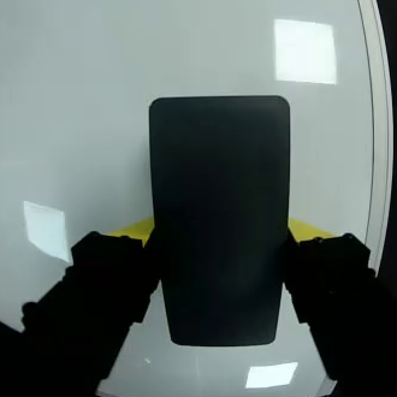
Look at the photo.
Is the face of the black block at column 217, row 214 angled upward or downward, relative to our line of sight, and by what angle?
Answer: downward by 19°
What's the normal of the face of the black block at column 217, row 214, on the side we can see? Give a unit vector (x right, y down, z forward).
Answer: (-0.06, 0.26, -0.96)
